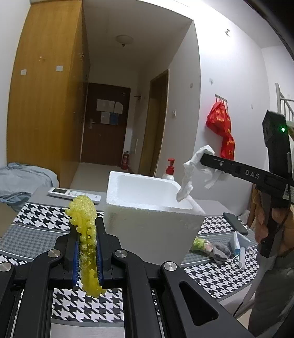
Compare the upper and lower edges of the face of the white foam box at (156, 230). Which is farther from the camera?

the lower edge

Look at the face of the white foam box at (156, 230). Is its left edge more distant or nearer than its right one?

nearer

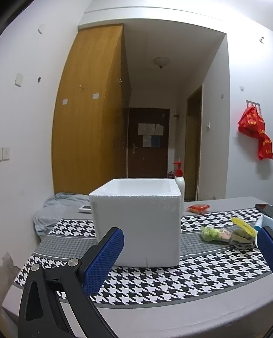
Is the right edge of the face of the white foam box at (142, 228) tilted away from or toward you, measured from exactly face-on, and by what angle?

7 degrees toward me

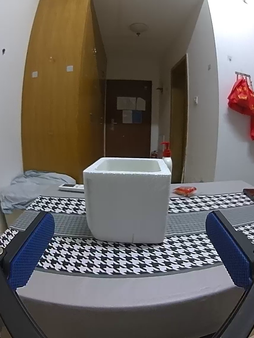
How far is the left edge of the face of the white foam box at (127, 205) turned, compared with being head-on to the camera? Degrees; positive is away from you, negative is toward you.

5

